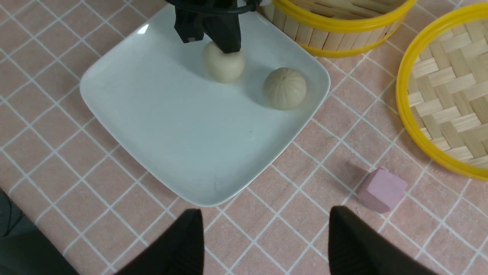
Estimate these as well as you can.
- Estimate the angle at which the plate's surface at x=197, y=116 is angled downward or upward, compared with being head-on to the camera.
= 23° upward.
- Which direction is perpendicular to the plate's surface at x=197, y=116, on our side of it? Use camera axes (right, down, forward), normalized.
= x=0.01, y=-0.34, z=-0.94
